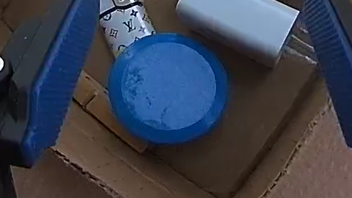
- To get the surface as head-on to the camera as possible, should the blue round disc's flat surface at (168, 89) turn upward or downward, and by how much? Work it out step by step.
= Normal (right, down, forward): (-0.15, -0.10, -0.98)
Result: turn it downward by 7 degrees
